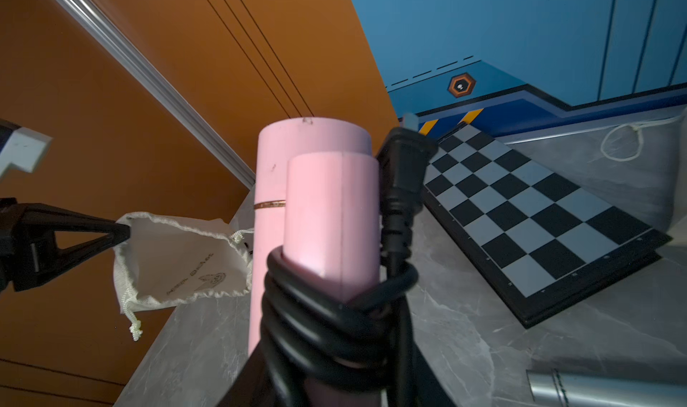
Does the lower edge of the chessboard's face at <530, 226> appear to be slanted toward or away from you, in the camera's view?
toward
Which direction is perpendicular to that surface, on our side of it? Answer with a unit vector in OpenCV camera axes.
[-0.47, -0.61, -0.64]
